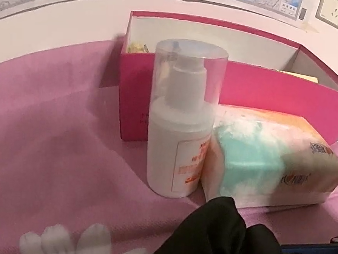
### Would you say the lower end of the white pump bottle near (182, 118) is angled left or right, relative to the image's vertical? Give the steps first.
Ends: lower (171, 198); upper (194, 40)
Result: left

